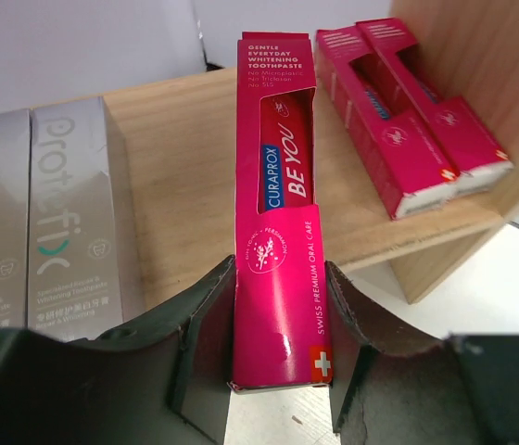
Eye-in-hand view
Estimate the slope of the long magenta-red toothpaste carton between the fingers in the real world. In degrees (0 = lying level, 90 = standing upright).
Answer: 1 degree.
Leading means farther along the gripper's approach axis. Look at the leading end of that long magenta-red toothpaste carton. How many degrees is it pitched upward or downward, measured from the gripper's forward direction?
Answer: 11 degrees up.
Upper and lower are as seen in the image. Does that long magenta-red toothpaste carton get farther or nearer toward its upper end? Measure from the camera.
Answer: Farther.
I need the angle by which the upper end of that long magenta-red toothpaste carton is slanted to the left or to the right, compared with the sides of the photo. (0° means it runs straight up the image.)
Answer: 2 degrees left.
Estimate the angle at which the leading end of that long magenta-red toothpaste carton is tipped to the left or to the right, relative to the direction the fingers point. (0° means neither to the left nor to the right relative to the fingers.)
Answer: 3 degrees left.
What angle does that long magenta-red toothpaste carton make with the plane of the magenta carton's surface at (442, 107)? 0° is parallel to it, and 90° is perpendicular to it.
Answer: 2 degrees.
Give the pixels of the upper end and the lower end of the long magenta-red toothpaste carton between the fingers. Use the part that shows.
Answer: (273, 32) and (283, 391)
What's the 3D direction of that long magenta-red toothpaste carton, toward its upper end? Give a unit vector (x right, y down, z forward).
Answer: x=0.00, y=-0.87, z=0.49
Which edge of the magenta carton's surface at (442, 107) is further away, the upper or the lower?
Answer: Upper.
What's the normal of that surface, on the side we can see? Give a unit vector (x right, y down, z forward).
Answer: x=-0.05, y=-0.51, z=-0.86
